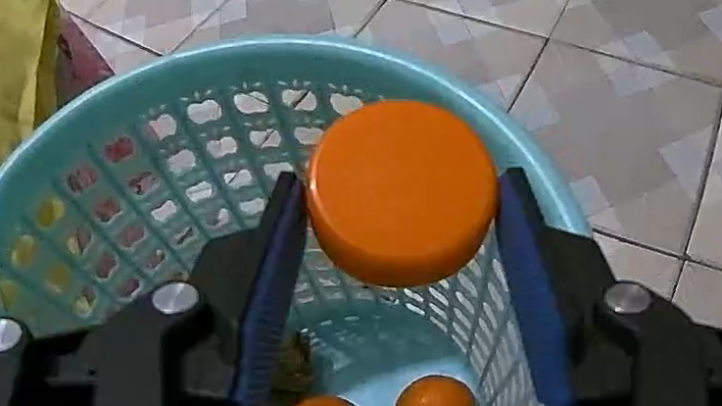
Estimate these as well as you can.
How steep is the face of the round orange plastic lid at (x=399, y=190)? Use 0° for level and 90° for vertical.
12 degrees
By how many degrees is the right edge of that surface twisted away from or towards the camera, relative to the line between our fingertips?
Away from the camera by 2 degrees
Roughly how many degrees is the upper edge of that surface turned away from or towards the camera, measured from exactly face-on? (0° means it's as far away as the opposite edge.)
Away from the camera by 28 degrees
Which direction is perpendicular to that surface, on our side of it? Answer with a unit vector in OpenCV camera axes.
x=-0.01, y=-0.45, z=-0.89
